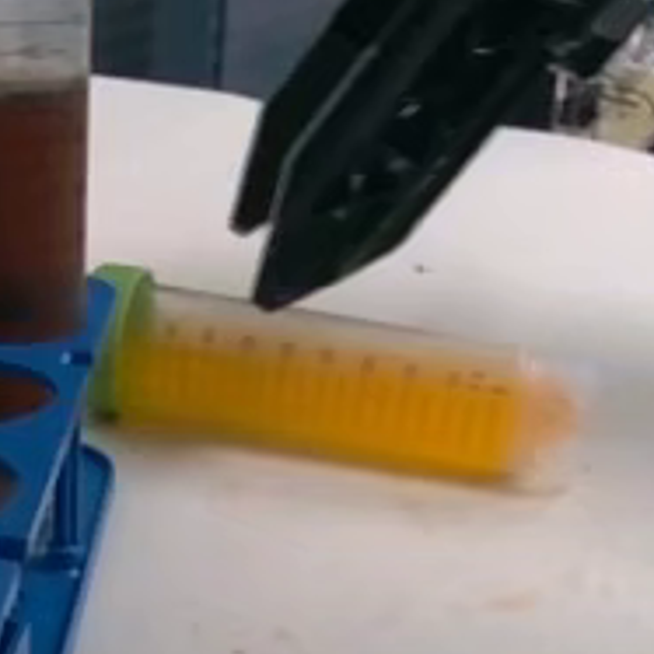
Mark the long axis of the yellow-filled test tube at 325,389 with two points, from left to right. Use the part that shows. 87,346 and 572,436
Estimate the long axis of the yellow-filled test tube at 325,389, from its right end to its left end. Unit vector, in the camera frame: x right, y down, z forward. [-0.97, -0.19, 0.13]
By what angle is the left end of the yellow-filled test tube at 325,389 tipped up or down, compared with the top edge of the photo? 11° up.
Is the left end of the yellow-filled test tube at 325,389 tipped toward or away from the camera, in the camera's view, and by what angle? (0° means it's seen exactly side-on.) 7° away.
